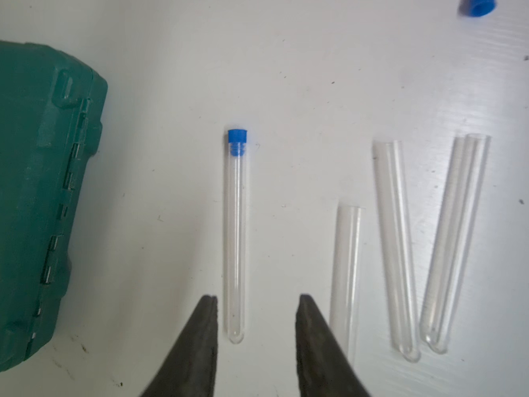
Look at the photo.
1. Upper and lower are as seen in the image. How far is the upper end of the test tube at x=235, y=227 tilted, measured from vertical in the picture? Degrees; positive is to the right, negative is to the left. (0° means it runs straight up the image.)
1
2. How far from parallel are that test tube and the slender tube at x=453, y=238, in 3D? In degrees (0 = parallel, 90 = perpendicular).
15°.
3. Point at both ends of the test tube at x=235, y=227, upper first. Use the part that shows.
x=236, y=129 and x=234, y=344
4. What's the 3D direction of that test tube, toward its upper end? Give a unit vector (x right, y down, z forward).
x=0.00, y=-1.00, z=-0.04
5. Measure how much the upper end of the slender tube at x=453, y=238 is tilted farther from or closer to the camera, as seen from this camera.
1° closer.
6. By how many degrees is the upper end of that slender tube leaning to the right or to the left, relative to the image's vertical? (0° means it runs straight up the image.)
11° right.
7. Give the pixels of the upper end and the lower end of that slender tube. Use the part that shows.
x=473, y=134 and x=431, y=349
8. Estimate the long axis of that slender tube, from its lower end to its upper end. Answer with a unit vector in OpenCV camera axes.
x=0.26, y=-0.96, z=-0.06
